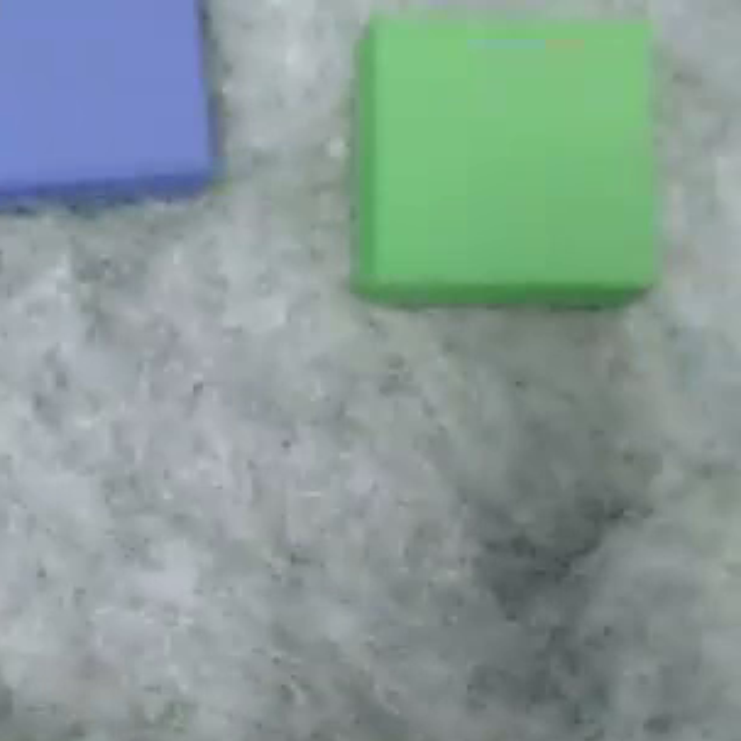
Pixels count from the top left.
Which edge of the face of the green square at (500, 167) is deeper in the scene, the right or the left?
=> The right edge.
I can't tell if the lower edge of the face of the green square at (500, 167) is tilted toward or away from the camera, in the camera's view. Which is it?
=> Toward the camera.
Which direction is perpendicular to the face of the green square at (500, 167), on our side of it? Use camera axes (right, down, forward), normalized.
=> (0.35, -0.24, -0.91)
